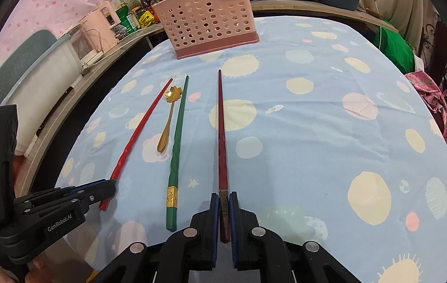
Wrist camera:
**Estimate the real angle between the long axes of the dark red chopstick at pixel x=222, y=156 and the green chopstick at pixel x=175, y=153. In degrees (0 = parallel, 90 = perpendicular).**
3°.

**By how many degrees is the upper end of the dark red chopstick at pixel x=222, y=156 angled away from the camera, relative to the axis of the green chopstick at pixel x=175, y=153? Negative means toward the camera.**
0

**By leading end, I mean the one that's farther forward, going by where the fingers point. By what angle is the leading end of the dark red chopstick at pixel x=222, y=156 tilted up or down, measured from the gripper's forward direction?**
39° up.

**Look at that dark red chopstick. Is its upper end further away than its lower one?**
Yes.

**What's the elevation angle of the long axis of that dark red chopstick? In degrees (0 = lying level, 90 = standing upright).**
3°.

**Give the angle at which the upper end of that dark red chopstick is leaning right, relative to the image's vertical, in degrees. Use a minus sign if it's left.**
-2

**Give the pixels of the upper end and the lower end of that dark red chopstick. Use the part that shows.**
x=219, y=69 and x=225, y=242

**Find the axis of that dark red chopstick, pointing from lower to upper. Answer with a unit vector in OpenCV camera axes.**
[-0.03, -0.75, 0.66]

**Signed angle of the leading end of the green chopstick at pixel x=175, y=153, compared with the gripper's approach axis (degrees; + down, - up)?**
-39

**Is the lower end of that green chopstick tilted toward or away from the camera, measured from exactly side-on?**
Toward the camera.

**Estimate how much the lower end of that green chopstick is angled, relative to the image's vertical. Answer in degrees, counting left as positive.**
6

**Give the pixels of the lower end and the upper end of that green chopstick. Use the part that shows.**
x=170, y=231 and x=187, y=75

